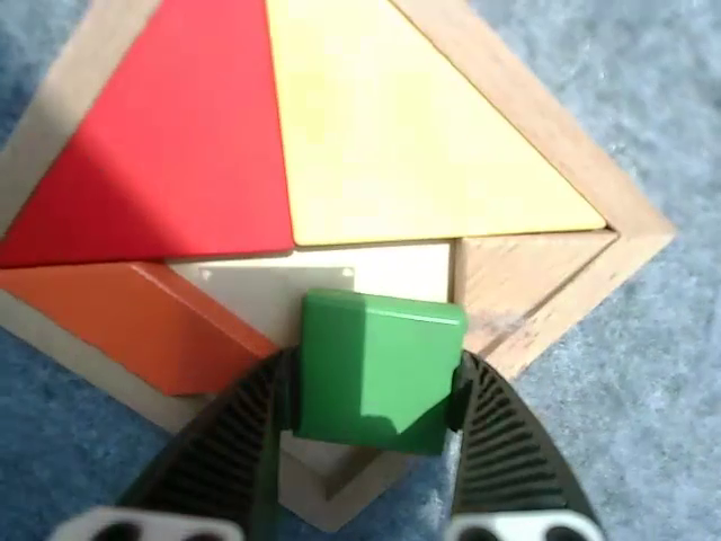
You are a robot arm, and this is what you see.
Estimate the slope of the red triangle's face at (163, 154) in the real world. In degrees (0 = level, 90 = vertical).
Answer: 2 deg
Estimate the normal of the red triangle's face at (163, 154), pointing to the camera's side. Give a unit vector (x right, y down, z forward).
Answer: x=-0.04, y=0.33, z=-0.94
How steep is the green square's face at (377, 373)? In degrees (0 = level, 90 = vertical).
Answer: 7 deg
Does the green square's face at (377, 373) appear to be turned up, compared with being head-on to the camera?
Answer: No
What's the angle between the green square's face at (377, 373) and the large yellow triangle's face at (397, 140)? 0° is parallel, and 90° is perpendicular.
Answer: 6 deg
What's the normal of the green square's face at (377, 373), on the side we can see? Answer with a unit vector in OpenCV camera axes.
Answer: x=-0.08, y=0.26, z=-0.96
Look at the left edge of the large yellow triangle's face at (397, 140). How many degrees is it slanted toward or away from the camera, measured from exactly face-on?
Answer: Toward by 4 deg
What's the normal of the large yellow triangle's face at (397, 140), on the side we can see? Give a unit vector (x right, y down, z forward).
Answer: x=-0.01, y=0.33, z=-0.94
